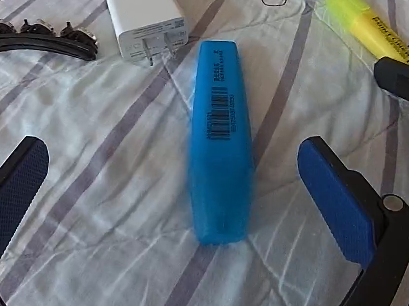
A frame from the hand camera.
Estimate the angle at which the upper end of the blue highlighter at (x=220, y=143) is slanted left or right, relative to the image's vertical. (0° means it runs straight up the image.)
0 degrees
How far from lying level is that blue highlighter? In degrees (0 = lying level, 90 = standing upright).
2 degrees
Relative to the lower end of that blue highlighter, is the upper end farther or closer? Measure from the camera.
Farther
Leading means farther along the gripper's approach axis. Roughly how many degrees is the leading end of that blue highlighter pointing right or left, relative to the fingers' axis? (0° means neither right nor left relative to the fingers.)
Right by 6 degrees
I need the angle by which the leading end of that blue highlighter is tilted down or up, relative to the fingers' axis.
Up by 30 degrees
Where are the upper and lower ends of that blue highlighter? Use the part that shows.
(x=218, y=39) and (x=219, y=245)
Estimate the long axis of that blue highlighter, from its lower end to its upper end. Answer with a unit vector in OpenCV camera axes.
(0.02, -0.90, 0.43)
